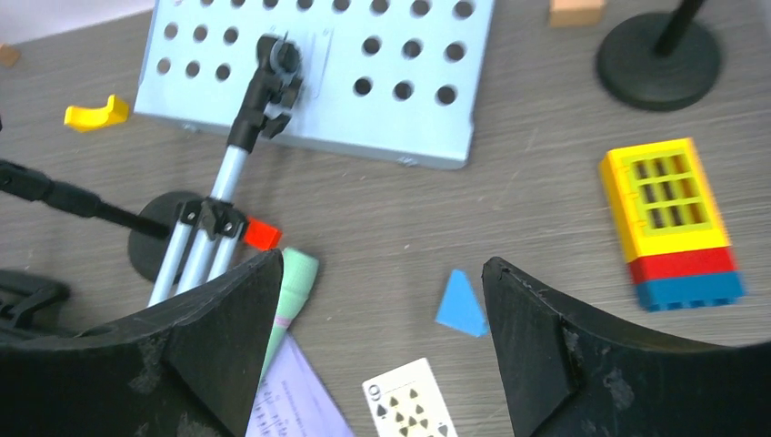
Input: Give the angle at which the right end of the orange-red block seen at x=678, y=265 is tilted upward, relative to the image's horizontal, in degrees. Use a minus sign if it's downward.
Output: 7
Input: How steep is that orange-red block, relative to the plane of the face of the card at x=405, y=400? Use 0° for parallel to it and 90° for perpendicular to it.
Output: 1°.
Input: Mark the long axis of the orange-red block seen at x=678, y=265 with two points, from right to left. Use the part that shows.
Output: x=734, y=258 and x=630, y=270
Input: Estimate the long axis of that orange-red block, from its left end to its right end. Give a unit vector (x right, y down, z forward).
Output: (0.97, -0.15, -0.20)
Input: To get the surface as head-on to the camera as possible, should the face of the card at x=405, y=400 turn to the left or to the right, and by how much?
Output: Turn it 10° right.
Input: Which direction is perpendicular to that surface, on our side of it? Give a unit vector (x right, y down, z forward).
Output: (-0.21, -0.31, -0.93)
